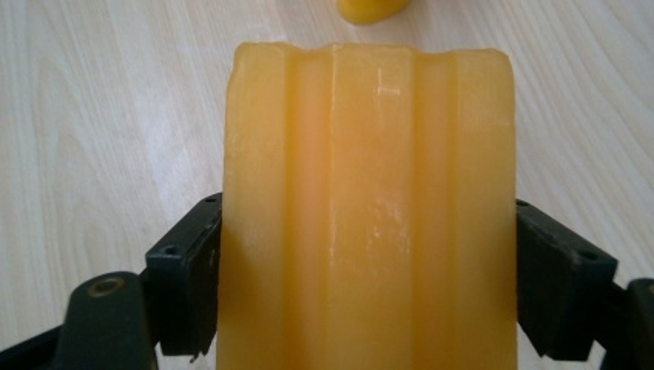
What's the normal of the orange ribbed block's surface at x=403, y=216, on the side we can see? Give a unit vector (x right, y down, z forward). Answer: x=0.06, y=-0.03, z=-1.00
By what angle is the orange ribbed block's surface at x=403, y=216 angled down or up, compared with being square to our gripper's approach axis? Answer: 20 deg up
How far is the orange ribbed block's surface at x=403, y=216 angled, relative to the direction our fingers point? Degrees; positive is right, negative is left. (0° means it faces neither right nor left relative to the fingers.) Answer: 3
